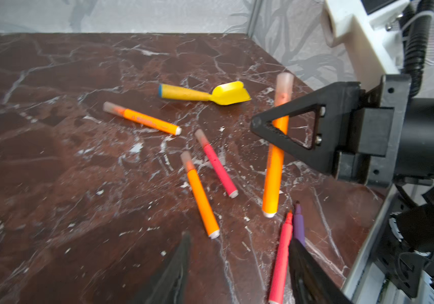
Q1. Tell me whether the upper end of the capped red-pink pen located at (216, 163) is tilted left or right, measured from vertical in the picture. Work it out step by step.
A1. Ends: upper (197, 130); lower (235, 197)
Result: left

